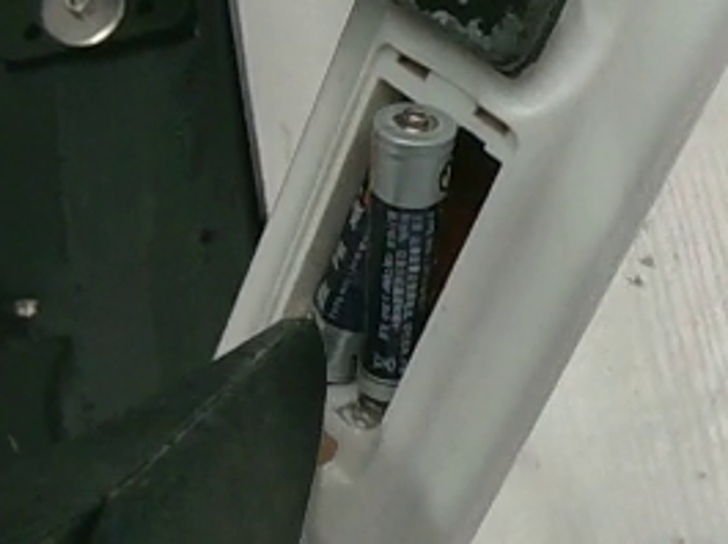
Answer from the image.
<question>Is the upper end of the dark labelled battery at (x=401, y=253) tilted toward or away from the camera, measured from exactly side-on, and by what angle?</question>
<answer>34° toward</answer>
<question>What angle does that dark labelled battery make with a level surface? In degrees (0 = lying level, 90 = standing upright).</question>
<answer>47°</answer>
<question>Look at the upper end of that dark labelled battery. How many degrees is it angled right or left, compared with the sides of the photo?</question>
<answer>6° right</answer>
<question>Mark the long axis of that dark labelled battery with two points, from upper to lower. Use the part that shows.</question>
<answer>(x=416, y=104) and (x=386, y=403)</answer>
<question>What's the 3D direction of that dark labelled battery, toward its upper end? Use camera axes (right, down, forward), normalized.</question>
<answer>[0.06, -0.82, -0.57]</answer>
